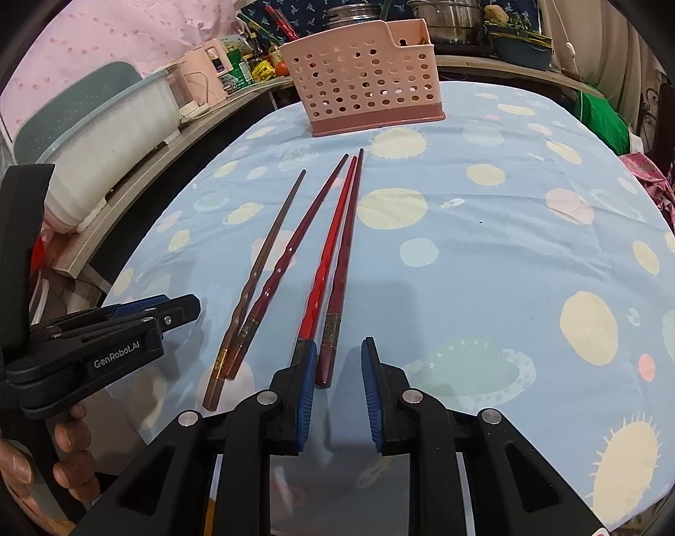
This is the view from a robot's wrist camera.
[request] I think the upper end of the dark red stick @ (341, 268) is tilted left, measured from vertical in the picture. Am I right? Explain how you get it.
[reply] Ends: upper (361, 148); lower (321, 388)
Result: no
